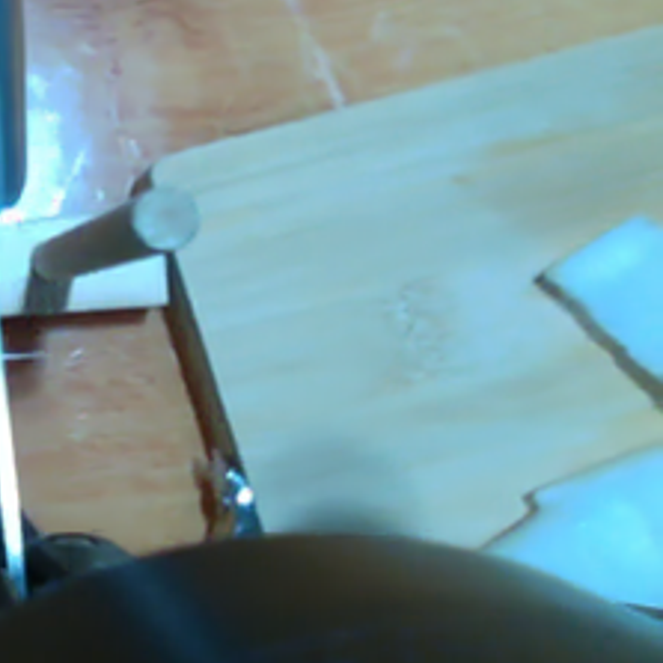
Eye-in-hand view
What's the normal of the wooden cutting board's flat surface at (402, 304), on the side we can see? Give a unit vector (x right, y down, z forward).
x=0.31, y=-0.03, z=-0.95
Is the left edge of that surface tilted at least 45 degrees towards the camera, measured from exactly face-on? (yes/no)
no
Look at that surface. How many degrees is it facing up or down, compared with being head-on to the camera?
3 degrees up
